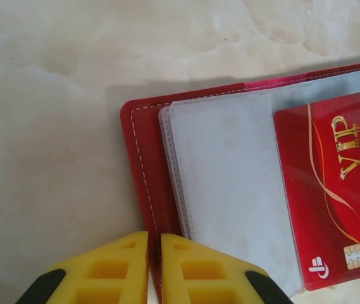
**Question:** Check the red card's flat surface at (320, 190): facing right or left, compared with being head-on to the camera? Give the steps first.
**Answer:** Normal (right, down, forward): x=0.24, y=0.02, z=-0.97
Result: right

